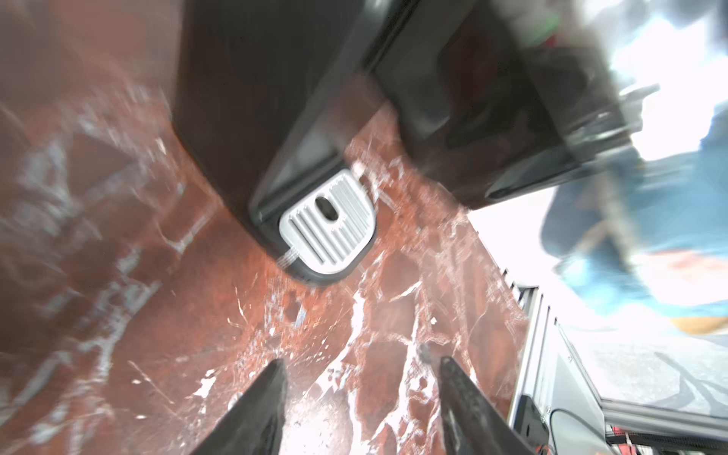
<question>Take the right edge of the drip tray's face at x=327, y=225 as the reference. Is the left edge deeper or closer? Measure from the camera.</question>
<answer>closer</answer>
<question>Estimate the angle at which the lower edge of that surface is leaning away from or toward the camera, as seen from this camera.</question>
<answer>toward the camera by 20°</answer>
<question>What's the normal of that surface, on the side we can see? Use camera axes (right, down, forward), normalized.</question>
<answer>x=0.60, y=-0.29, z=-0.74</answer>
